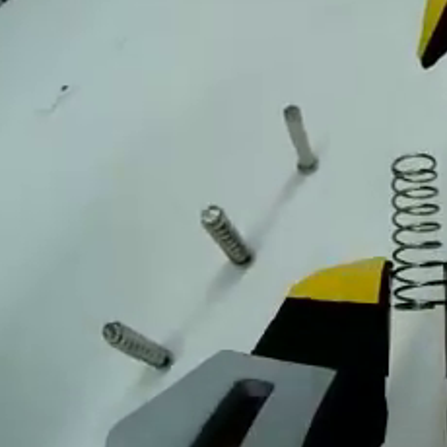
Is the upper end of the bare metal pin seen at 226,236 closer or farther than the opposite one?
Closer
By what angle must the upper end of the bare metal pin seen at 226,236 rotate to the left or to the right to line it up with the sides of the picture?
Turn it right by 38 degrees
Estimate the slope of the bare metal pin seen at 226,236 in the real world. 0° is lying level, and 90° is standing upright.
88 degrees
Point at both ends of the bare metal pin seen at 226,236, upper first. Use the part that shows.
205,208 and 248,264
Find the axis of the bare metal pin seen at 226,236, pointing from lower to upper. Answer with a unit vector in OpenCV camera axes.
(-0.37, -0.51, -0.78)
